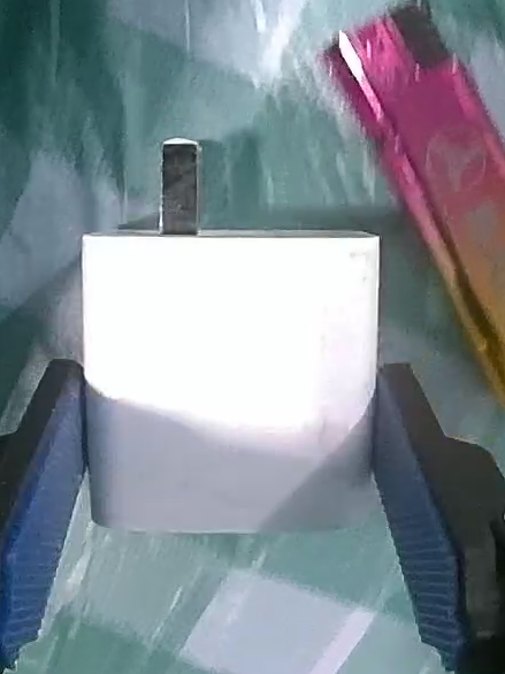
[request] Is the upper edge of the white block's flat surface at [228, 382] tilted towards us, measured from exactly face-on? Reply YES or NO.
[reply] YES
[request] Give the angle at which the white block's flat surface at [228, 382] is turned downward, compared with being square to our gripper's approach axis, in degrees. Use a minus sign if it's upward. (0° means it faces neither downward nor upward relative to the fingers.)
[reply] -13
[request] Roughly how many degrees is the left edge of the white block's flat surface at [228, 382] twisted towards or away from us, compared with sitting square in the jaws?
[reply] 2° towards
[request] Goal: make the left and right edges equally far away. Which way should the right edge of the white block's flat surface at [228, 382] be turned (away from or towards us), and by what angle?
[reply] turn it 2° towards us
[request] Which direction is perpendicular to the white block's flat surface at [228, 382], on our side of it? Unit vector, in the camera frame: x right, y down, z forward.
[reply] (0.07, 0.21, -0.97)
